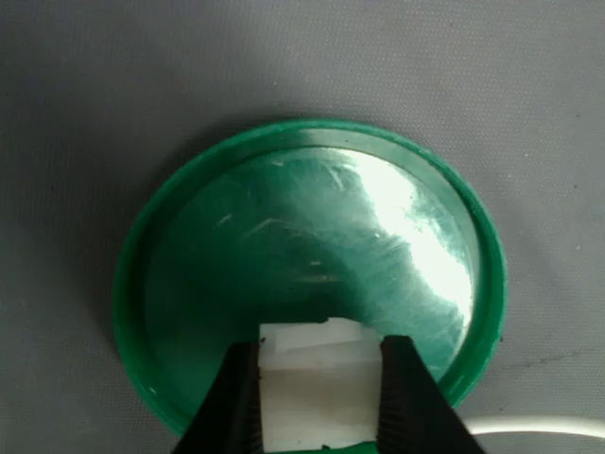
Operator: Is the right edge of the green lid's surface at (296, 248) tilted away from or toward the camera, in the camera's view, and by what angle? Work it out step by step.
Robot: Normal (right, down, forward): [0.04, 0.32, -0.95]
Result: 2° away
